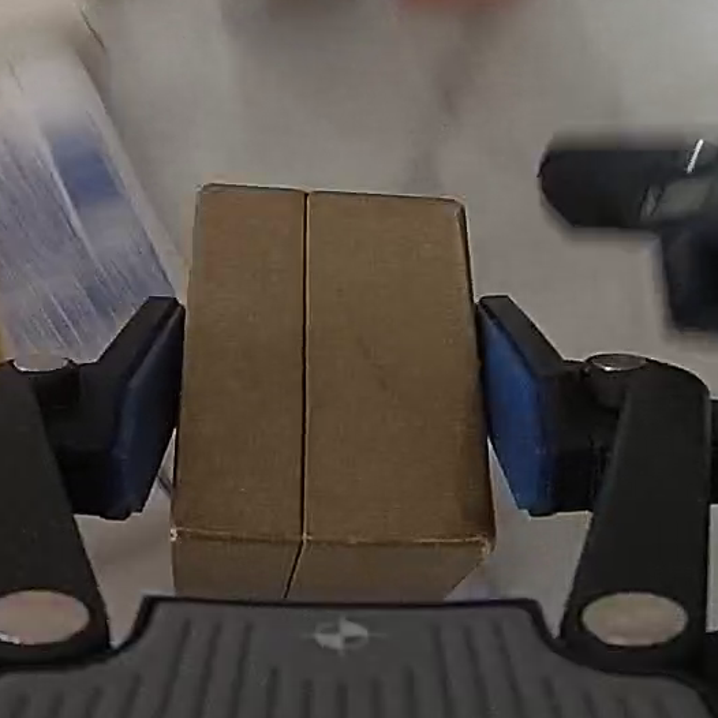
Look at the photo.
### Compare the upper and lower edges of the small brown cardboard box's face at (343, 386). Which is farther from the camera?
upper

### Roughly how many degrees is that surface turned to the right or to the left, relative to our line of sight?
right by 3°

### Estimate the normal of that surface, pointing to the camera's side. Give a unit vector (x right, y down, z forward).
x=0.06, y=-0.40, z=-0.92

